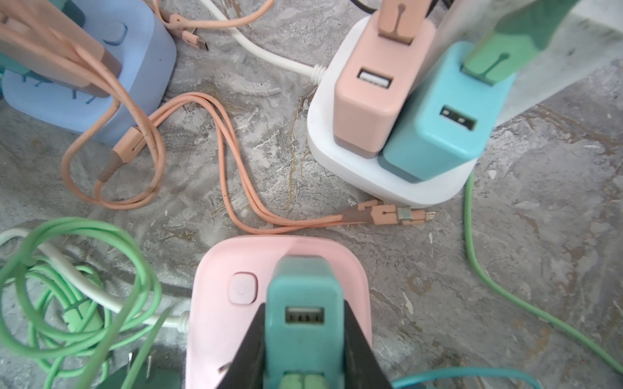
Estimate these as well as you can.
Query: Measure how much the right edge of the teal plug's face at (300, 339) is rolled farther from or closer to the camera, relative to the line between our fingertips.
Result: Closer to the camera by 2 deg.
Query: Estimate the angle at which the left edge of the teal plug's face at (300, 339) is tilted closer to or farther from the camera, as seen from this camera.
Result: 0 deg.
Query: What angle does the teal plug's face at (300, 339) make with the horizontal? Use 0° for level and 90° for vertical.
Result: 3 deg.
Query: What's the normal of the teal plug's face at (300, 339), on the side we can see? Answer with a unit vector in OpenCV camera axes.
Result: x=0.05, y=-0.12, z=-0.99
